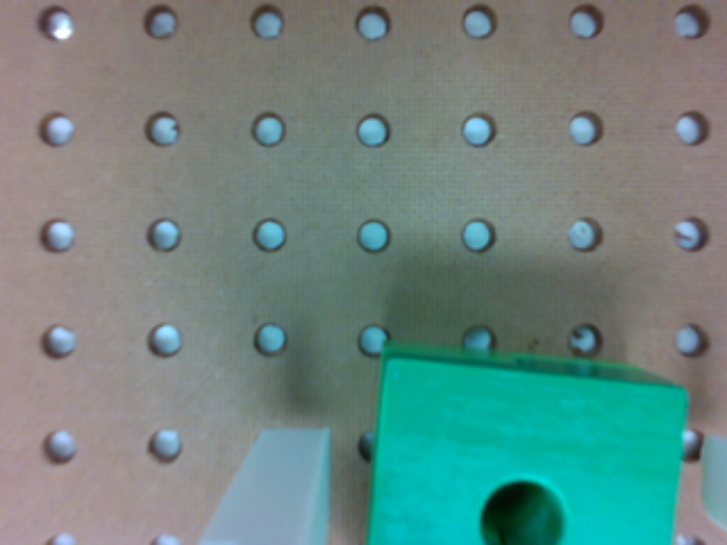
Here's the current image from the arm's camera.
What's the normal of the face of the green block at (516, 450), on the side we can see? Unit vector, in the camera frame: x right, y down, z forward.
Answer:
[-0.01, 0.01, -1.00]
